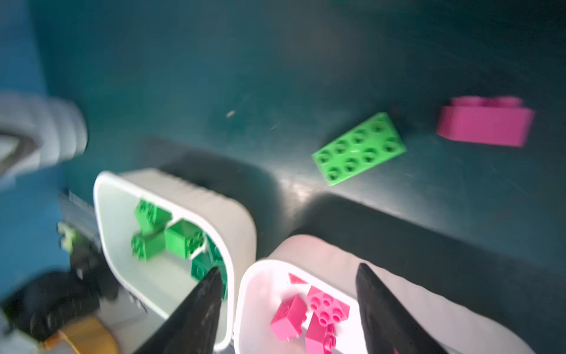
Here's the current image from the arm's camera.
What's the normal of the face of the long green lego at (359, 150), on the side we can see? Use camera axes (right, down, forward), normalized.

x=-0.41, y=0.33, z=-0.85

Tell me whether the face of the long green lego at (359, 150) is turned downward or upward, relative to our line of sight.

down

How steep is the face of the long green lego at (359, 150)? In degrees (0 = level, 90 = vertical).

2 degrees

